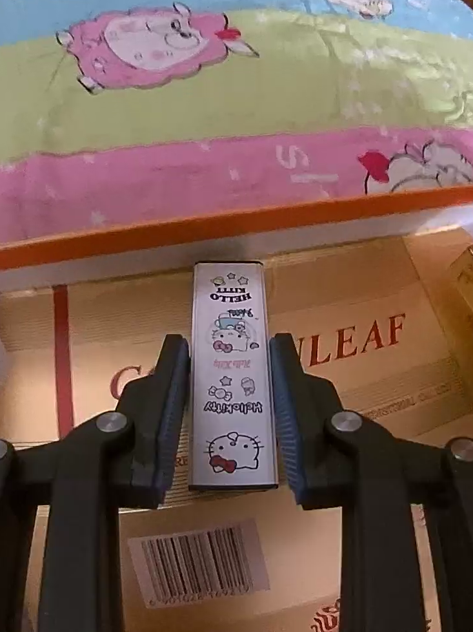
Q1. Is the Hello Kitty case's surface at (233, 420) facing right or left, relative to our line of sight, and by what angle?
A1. Right by 4 degrees.

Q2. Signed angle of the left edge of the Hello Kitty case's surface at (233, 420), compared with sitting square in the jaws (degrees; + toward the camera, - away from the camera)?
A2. 3

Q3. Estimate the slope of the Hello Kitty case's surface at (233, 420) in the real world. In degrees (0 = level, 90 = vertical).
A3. 1 degree.

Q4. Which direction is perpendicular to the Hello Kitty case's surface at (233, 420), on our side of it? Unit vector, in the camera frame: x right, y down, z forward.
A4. x=0.07, y=-0.33, z=-0.94

